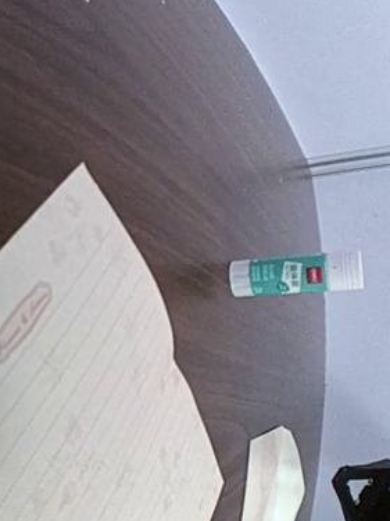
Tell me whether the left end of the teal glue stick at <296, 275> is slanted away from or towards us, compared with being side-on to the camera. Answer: Away.
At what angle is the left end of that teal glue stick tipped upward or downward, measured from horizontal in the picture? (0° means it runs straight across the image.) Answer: Down by 5 deg.
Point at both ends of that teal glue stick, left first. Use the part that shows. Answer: <230, 281> and <362, 270>
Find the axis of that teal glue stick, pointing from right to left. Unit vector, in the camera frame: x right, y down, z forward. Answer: [-0.92, 0.12, 0.37]
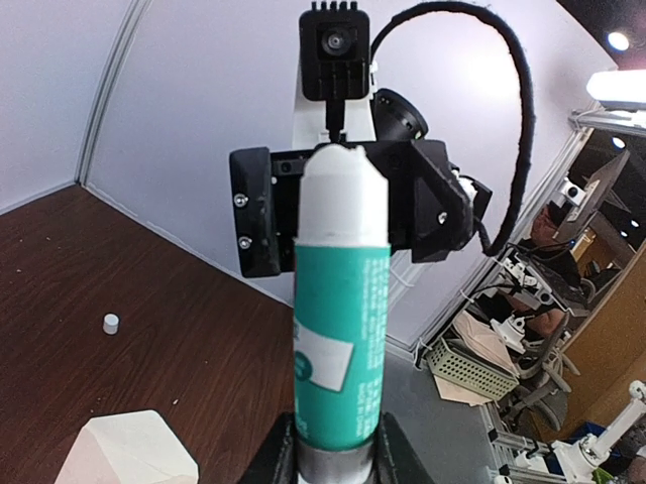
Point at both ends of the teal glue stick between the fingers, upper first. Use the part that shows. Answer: <349, 145> and <333, 451>
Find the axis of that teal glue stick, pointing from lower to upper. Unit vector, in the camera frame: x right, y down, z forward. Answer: [0.04, -1.00, -0.05]
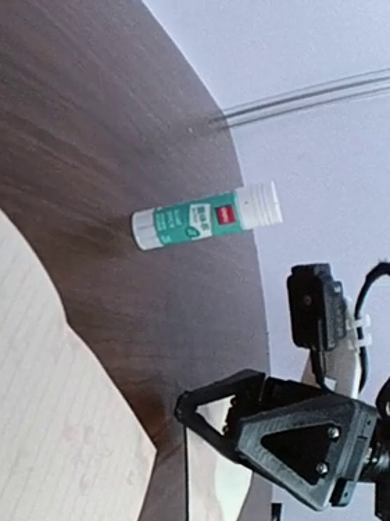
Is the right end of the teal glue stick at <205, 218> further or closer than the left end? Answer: Closer.
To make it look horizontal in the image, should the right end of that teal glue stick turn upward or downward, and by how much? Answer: Turn it down by 11 deg.
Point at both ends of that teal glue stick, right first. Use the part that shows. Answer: <279, 204> and <132, 233>
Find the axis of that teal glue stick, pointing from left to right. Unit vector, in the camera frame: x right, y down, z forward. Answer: [0.96, -0.16, -0.25]
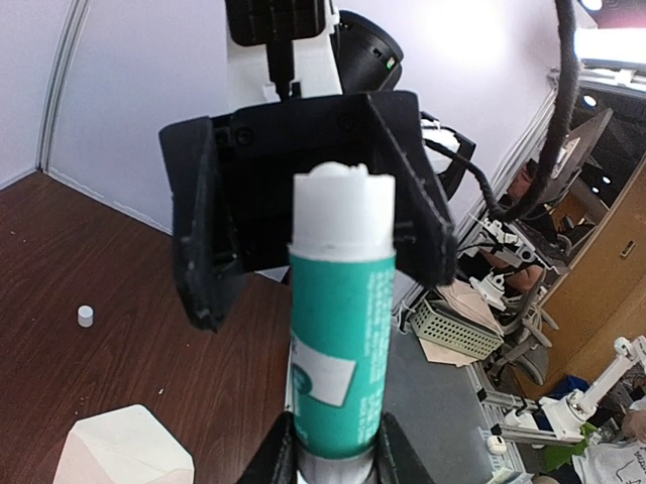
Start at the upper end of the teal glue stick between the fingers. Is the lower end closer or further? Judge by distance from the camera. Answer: Further.
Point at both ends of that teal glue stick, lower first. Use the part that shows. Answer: <335, 464> and <343, 163>
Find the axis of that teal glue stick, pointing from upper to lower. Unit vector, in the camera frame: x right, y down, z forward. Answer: [-0.01, 0.98, 0.18]
